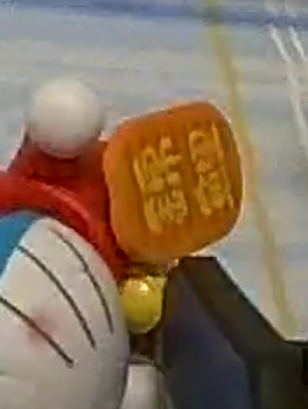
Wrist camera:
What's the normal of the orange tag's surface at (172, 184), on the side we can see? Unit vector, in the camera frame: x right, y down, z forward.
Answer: (0.62, -0.11, -0.78)
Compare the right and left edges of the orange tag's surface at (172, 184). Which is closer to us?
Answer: Left
